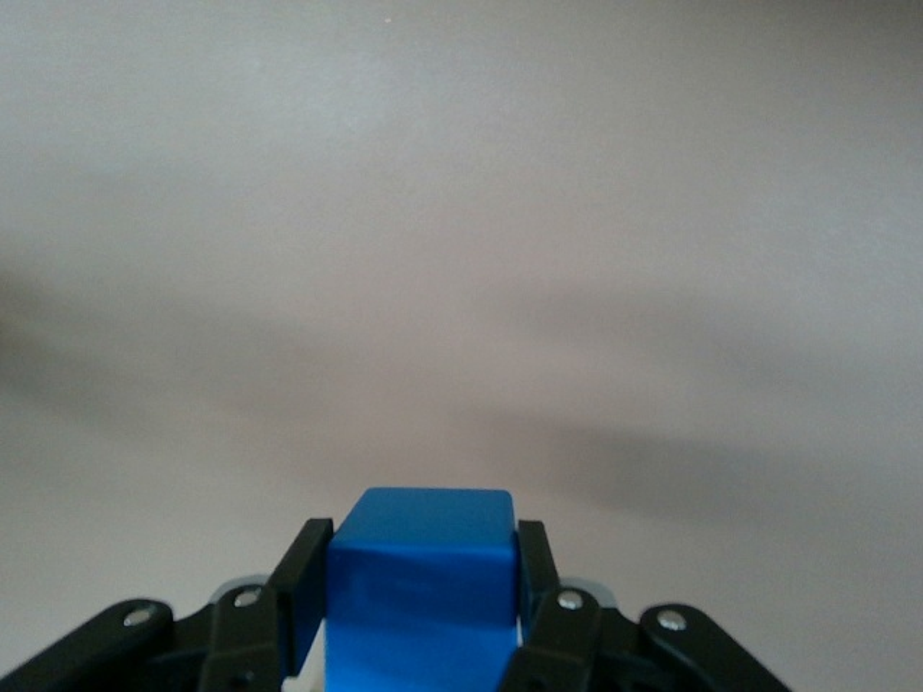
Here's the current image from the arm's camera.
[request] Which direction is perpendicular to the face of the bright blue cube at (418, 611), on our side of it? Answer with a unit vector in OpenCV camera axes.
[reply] x=-0.07, y=0.02, z=-1.00
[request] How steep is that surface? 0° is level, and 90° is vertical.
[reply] 14°
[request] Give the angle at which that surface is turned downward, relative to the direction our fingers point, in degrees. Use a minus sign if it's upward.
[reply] -6
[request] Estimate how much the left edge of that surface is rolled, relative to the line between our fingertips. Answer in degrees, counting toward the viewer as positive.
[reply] -4
